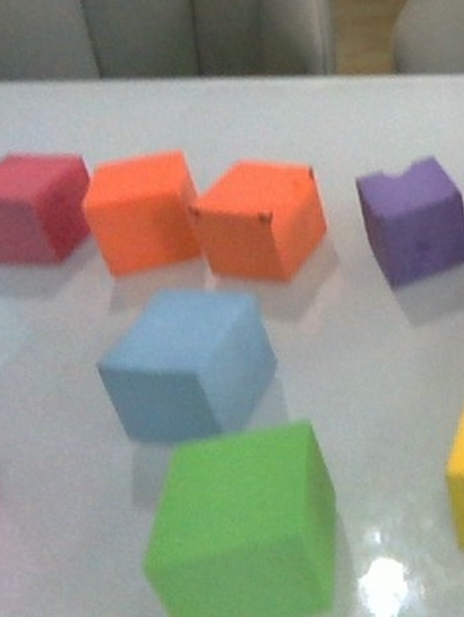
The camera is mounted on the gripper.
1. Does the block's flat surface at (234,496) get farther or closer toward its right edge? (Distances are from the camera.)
Closer
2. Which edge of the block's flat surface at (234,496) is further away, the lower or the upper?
The upper edge
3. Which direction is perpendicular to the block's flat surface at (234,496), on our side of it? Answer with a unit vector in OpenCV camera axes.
x=-0.26, y=-0.71, z=-0.65
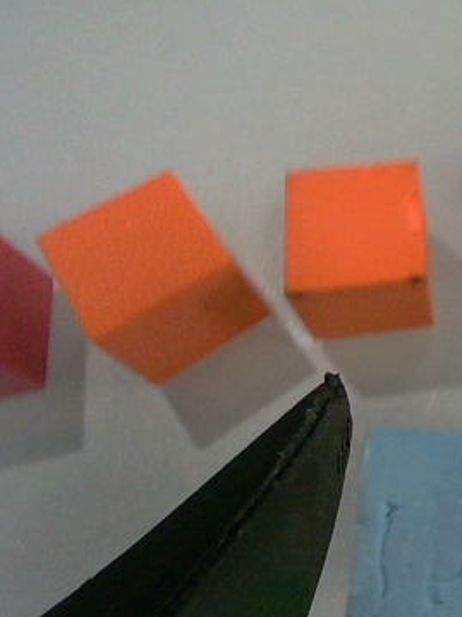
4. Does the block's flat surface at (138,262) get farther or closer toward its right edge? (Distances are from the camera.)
Closer
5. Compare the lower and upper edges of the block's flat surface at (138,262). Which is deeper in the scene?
The upper edge
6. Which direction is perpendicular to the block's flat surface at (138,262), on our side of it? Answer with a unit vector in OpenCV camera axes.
x=-0.28, y=-0.38, z=-0.88
